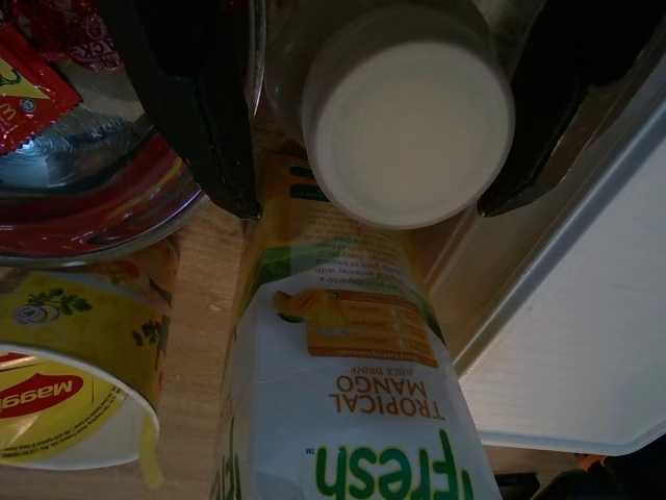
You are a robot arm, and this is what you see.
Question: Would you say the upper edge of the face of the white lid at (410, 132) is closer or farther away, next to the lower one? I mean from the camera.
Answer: Closer.

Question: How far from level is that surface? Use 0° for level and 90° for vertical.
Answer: 5°.

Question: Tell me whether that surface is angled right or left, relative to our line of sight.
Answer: Right.

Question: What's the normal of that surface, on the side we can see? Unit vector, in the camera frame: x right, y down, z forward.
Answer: x=0.10, y=0.61, z=-0.79

